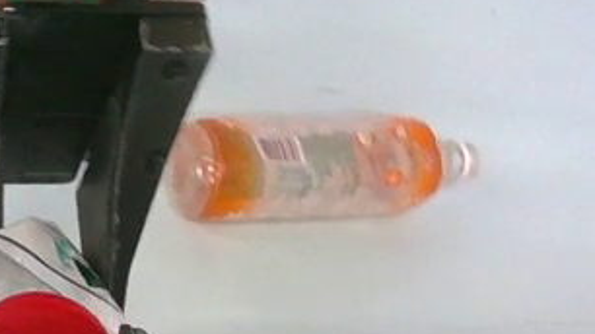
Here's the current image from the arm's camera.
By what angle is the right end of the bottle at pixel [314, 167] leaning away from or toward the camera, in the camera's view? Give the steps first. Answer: Ends: right [479, 160]; left [167, 173]
Axis, left to right (right, down, forward): x=0.85, y=-0.02, z=0.52
Result: away by 34°
